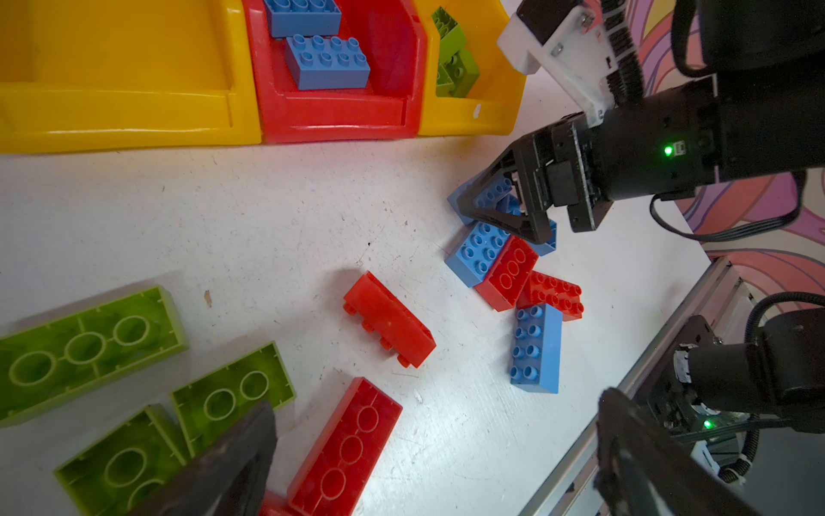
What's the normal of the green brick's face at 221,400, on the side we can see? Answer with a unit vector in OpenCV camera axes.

(0.37, -0.35, -0.86)

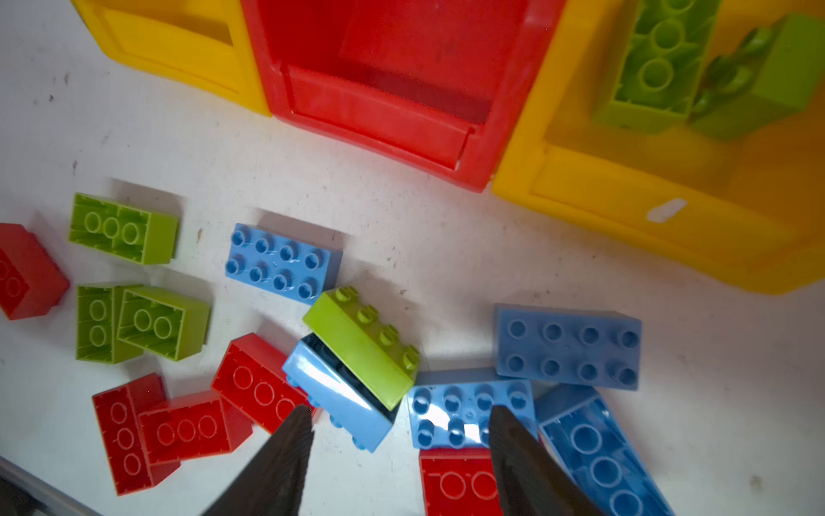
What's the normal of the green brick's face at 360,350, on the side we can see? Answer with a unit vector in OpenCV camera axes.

(-0.12, -0.01, -0.99)

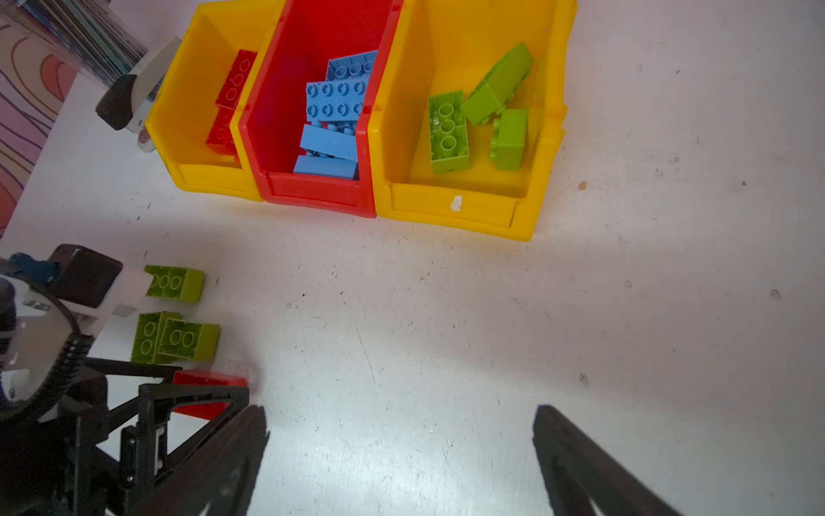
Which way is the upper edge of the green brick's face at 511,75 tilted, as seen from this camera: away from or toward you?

away from me

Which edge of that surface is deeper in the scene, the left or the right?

the right edge

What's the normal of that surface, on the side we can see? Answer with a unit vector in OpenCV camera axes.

(0.47, -0.10, -0.88)

